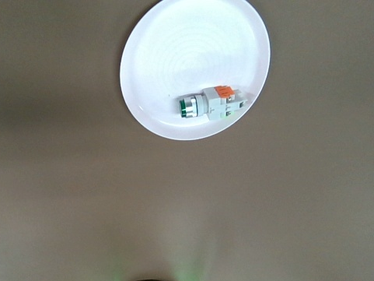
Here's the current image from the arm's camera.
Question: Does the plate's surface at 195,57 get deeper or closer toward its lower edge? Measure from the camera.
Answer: Deeper.

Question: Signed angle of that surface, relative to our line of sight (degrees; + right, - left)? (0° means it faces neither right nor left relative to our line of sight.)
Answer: 13

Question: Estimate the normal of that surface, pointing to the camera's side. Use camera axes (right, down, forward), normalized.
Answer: x=0.19, y=0.51, z=-0.84

